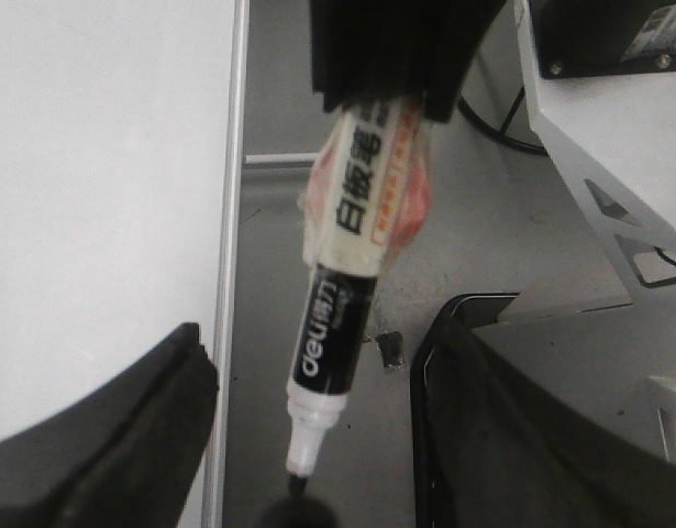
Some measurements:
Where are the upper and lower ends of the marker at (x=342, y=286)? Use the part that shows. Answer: (x=386, y=93) and (x=295, y=492)
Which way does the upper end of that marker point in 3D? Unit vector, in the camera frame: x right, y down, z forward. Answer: (0.22, -0.96, -0.18)
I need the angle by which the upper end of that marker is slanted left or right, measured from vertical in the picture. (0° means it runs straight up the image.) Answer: right by 13°
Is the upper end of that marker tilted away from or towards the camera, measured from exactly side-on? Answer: towards
